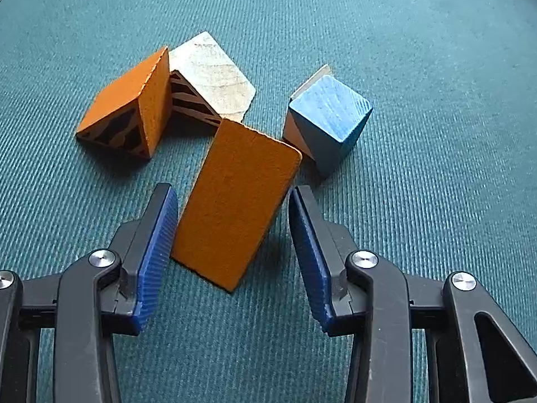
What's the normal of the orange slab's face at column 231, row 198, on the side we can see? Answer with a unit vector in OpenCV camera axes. x=-0.31, y=0.29, z=-0.91
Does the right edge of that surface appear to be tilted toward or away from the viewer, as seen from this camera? Toward.
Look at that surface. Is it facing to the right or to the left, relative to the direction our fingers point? Left.
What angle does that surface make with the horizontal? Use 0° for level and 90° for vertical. 49 deg.
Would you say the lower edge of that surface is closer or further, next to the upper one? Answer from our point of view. Further.
